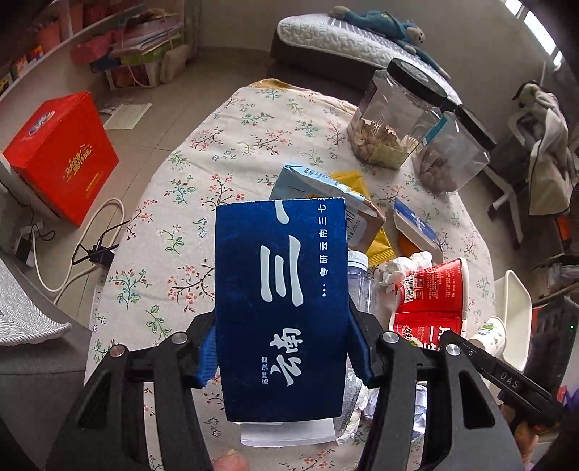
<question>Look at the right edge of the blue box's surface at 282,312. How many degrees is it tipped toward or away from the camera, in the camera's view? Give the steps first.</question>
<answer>Normal (right, down, forward): x=0.05, y=-0.15, z=-0.99
Result: away by 1 degree</answer>
